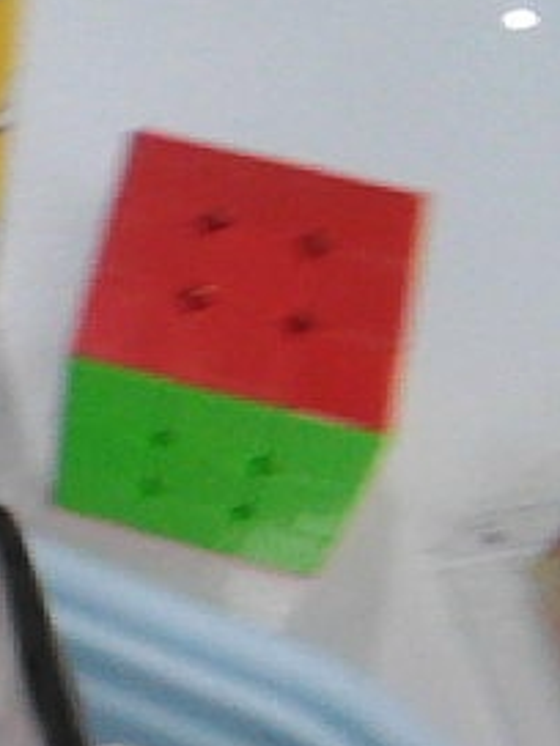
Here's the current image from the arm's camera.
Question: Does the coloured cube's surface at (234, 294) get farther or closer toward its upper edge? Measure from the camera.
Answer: farther

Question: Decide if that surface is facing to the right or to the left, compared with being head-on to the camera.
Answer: right

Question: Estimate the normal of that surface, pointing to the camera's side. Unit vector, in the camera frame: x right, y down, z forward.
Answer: [0.24, -0.56, -0.79]

